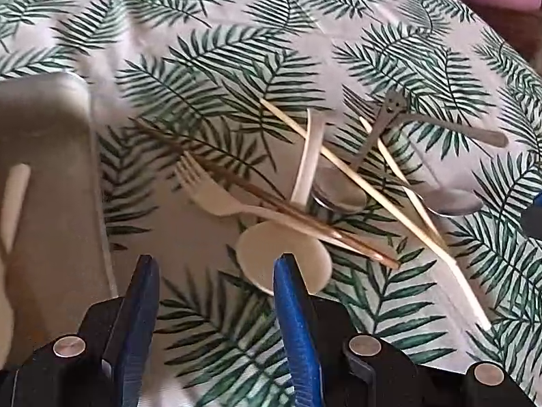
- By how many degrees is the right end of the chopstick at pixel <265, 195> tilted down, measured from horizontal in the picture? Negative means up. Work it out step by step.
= Ends: right <398, 269>; left <131, 121>
Result: 29
